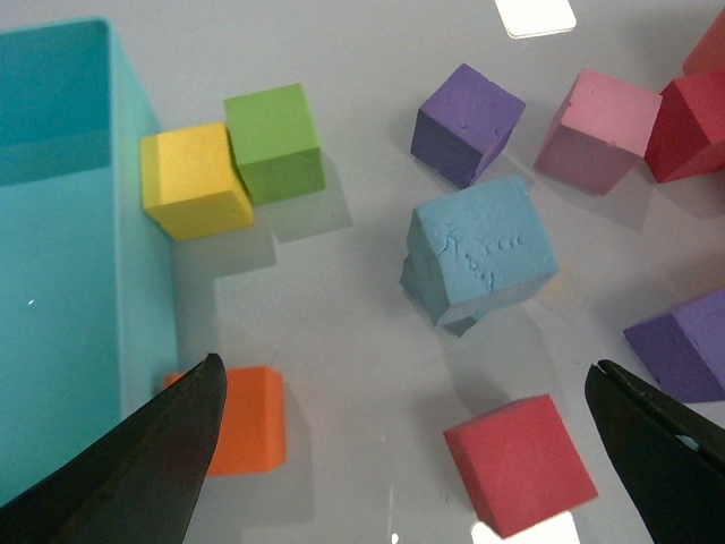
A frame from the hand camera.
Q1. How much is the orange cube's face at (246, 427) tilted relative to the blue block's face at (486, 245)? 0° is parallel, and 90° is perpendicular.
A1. 2°

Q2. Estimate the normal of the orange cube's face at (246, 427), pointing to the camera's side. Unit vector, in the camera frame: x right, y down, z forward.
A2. x=0.01, y=-0.34, z=-0.94

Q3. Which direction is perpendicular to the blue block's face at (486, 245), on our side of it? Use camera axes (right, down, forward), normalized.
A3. x=0.00, y=-0.37, z=-0.93

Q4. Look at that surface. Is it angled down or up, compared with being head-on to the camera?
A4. up

